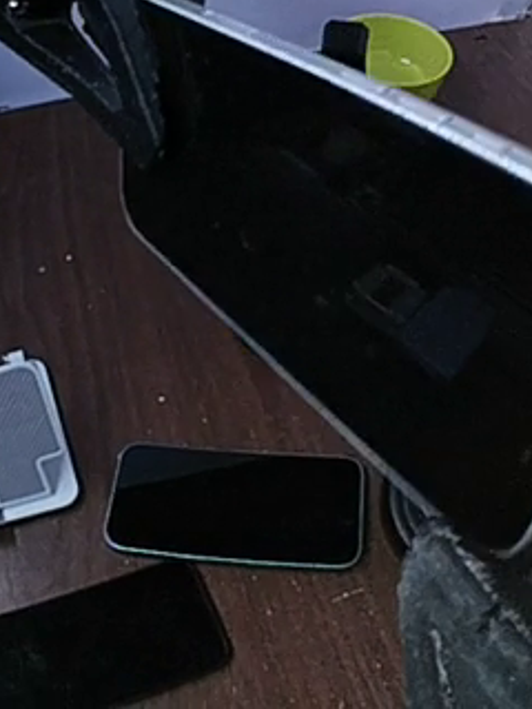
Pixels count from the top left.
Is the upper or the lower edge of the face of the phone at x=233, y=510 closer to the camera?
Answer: lower
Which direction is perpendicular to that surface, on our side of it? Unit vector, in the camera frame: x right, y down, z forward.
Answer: x=0.04, y=-0.55, z=-0.83
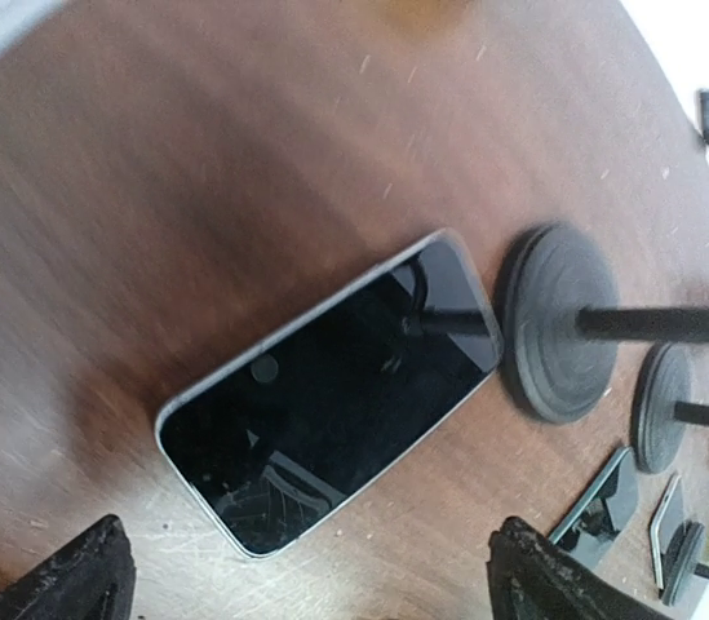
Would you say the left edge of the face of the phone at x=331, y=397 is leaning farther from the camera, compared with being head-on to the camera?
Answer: no
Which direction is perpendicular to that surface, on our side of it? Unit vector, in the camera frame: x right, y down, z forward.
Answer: x=0.47, y=-0.01, z=-0.88
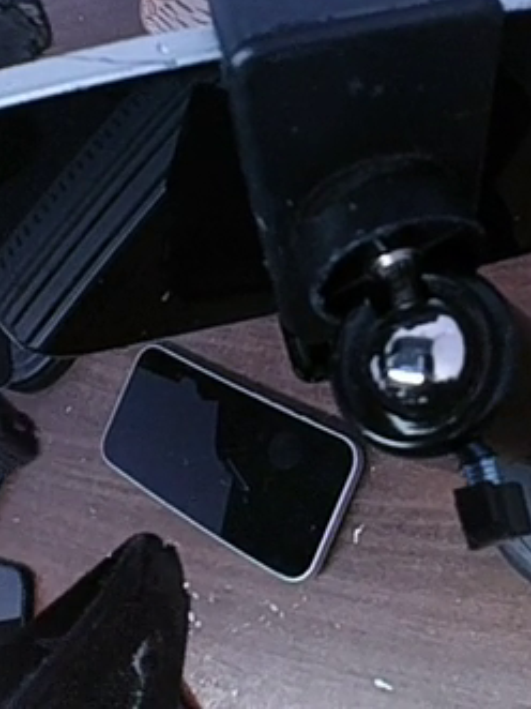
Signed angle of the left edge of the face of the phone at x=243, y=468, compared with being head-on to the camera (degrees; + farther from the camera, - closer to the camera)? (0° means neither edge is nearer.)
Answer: 35
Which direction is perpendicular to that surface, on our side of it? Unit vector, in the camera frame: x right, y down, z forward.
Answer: x=-0.54, y=-0.24, z=-0.81
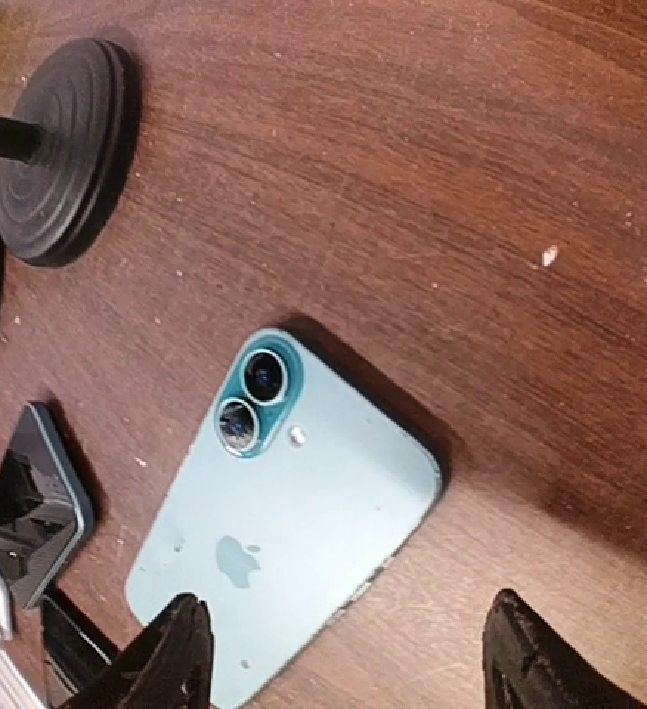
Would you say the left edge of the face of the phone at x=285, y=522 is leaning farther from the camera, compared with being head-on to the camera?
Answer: yes
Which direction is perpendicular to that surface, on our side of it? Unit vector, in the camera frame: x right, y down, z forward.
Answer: x=-0.49, y=0.06, z=-0.87
